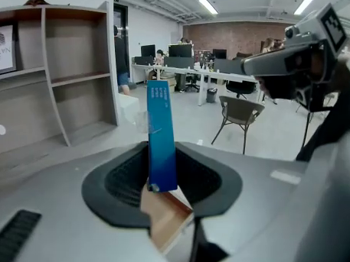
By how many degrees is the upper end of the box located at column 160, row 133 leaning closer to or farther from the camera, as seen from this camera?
farther by 8°

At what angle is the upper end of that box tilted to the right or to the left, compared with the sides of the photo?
left by 2°

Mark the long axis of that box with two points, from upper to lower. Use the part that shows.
column 158, row 79 and column 162, row 192

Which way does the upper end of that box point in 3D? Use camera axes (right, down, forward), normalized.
[-0.08, -0.99, 0.12]

